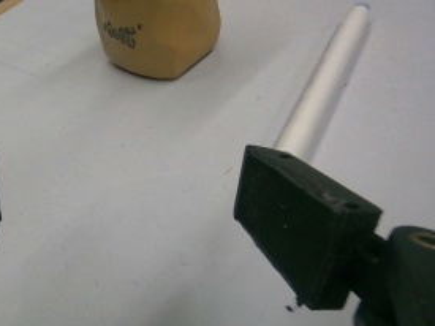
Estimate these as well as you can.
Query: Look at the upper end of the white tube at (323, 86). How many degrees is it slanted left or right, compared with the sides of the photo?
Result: 27° right.
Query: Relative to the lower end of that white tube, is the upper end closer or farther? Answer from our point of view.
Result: Farther.
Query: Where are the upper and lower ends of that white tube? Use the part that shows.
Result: (365, 4) and (288, 153)
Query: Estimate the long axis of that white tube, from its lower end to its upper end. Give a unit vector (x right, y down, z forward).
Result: (0.40, -0.68, 0.62)
